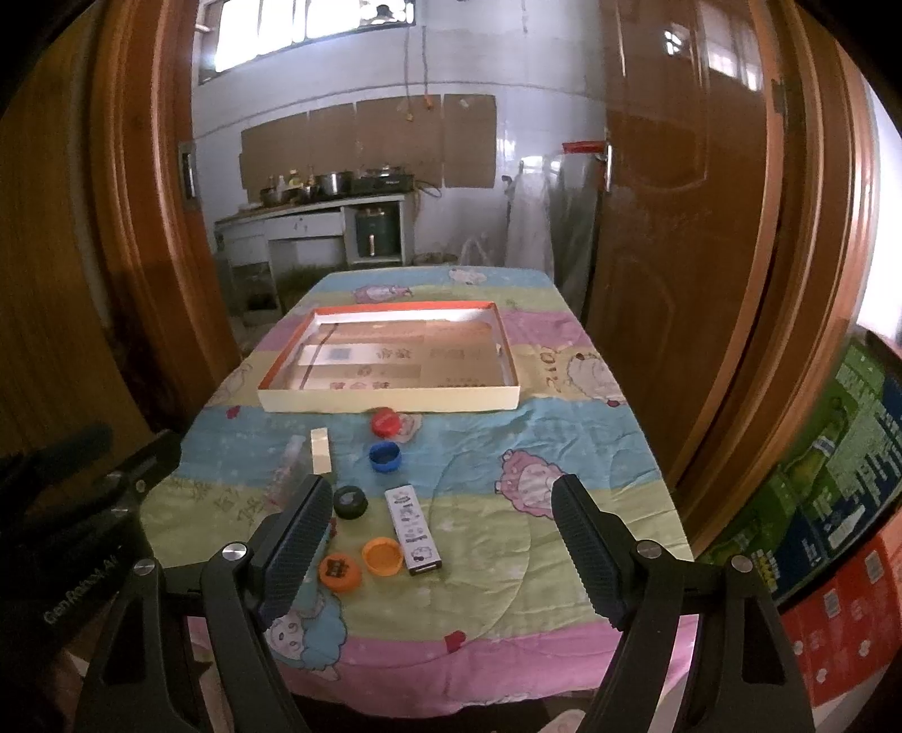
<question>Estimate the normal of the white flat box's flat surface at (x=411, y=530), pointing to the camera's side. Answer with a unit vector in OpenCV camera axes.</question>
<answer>x=0.00, y=-0.83, z=-0.56</answer>
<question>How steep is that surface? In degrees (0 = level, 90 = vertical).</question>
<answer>1°</answer>
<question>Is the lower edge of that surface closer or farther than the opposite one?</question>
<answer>Closer</answer>
